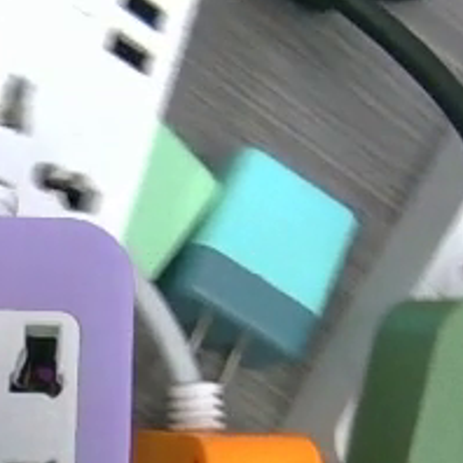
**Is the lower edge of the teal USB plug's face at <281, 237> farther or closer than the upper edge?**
Closer.

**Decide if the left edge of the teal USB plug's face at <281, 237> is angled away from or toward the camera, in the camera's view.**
Toward the camera.

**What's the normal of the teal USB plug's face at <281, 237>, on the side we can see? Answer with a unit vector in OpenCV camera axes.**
x=0.51, y=-0.27, z=-0.82

